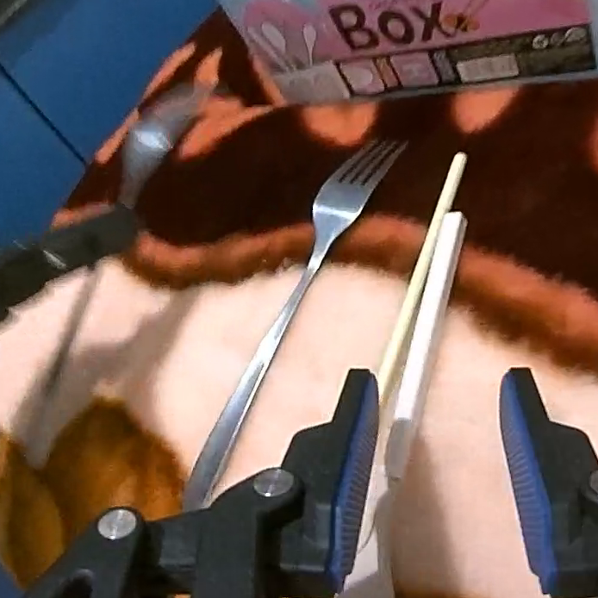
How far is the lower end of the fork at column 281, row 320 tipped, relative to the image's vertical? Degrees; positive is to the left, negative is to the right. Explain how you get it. Ends: lower column 189, row 513; upper column 384, row 131
Result: 27
